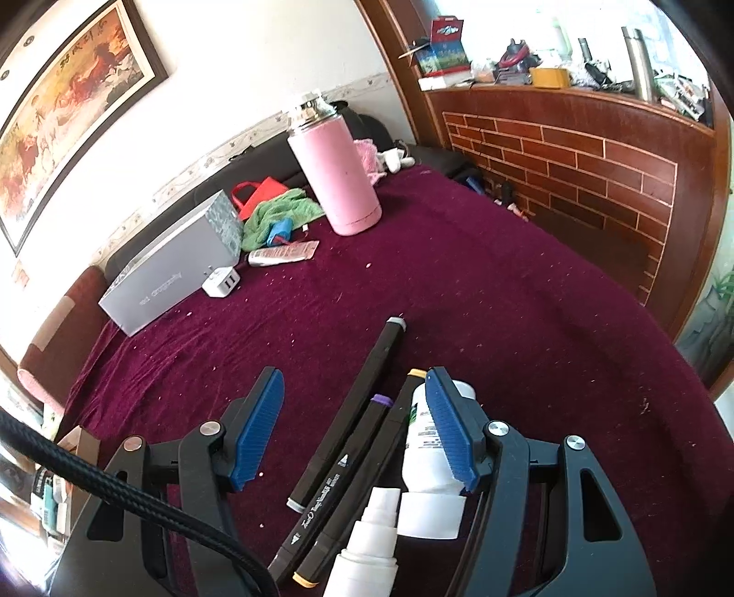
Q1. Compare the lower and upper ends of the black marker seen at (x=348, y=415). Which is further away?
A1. Upper

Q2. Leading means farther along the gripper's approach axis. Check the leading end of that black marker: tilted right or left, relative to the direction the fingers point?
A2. Right

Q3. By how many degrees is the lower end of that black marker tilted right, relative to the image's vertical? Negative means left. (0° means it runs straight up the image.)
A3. -29

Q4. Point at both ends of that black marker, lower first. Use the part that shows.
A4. (x=293, y=510) and (x=398, y=316)

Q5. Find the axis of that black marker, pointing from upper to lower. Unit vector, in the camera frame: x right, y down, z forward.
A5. x=-0.42, y=0.71, z=-0.56

